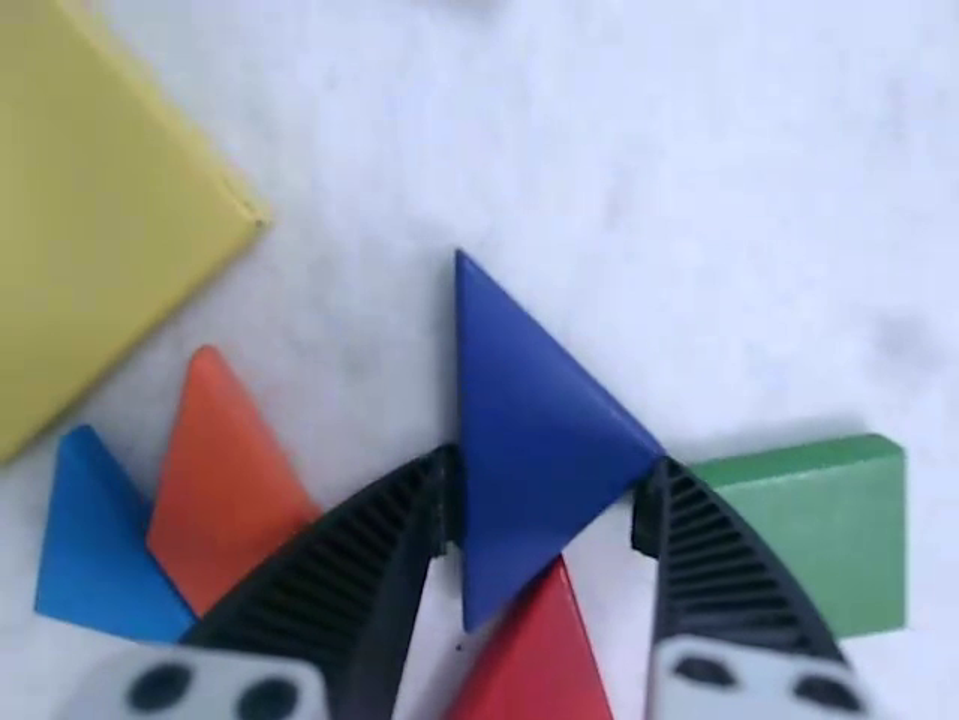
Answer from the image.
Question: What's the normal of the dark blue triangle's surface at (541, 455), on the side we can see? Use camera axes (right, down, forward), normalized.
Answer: x=-0.01, y=0.30, z=-0.95

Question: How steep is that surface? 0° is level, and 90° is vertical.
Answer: 1°

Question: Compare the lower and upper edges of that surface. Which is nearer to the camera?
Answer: upper

